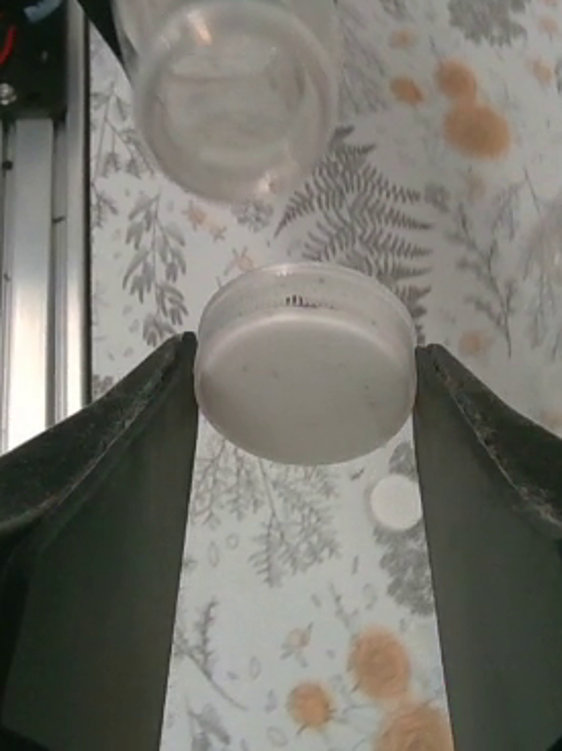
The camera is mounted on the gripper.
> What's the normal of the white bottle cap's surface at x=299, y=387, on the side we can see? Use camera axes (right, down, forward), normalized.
(-0.05, 0.67, -0.74)
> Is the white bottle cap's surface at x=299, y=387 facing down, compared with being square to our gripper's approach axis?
No.
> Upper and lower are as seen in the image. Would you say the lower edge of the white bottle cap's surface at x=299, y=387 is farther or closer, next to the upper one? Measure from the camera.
Farther.
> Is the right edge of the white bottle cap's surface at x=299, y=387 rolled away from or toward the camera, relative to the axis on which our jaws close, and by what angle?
0 degrees.
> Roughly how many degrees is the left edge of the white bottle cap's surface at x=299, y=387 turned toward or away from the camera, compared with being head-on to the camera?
2 degrees away from the camera.
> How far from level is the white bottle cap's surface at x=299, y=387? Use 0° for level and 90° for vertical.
60 degrees.
